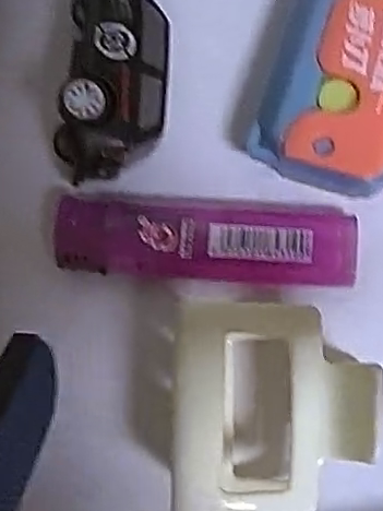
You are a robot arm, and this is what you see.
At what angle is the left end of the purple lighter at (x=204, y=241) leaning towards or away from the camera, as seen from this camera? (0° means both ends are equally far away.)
away from the camera by 7°
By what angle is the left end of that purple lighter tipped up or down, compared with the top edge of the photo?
up by 4°
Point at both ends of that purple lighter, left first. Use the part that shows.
(x=52, y=230) and (x=358, y=250)
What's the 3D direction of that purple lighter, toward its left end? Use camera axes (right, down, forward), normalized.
x=-0.99, y=-0.07, z=0.13
